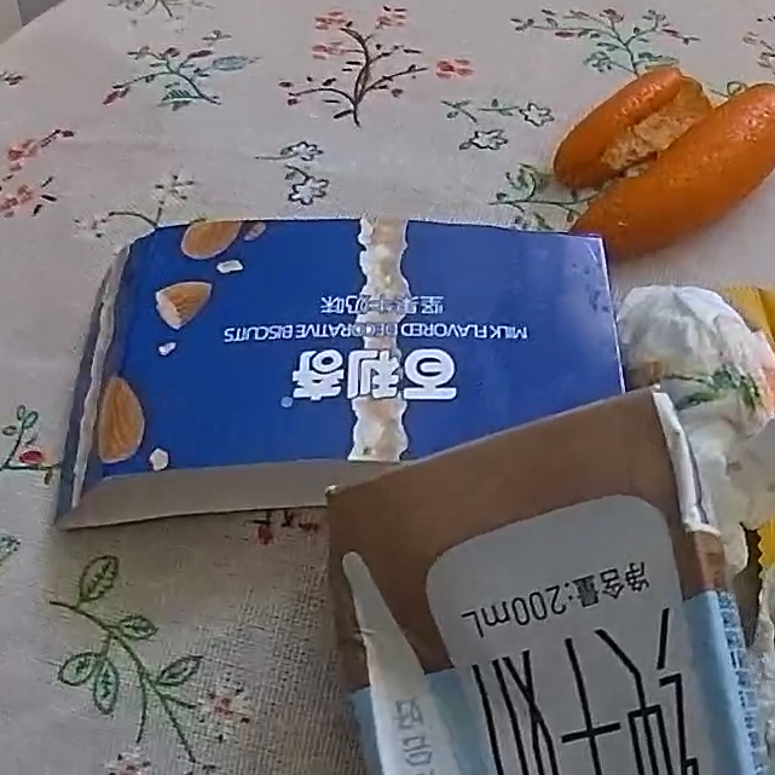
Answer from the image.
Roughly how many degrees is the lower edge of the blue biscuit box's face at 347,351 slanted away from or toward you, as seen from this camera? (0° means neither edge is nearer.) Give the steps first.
Normal (right, down, forward): x=0.03, y=-0.52, z=-0.85
Result: toward me by 34 degrees
